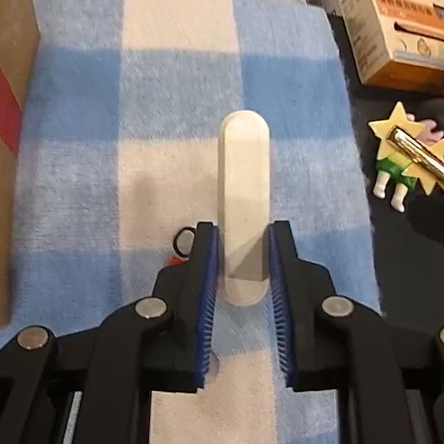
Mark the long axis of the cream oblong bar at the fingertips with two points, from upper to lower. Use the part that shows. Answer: (x=242, y=110) and (x=245, y=306)
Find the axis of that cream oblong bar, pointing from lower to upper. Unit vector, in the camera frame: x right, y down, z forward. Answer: [-0.02, -0.97, -0.24]
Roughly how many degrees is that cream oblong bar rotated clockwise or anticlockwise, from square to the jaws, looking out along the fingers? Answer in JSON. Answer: {"direction": "anticlockwise", "degrees": 1}
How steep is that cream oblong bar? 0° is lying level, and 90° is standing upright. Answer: 22°
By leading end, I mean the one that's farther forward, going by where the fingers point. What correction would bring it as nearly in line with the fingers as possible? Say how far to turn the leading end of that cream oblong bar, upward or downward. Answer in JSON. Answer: {"turn": "down", "degrees": 75}
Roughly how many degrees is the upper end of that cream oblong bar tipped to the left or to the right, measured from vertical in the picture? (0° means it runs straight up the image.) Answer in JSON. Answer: {"direction": "left", "degrees": 1}
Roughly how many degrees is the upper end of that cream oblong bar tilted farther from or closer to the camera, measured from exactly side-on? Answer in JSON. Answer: {"direction": "closer", "degrees": 13}
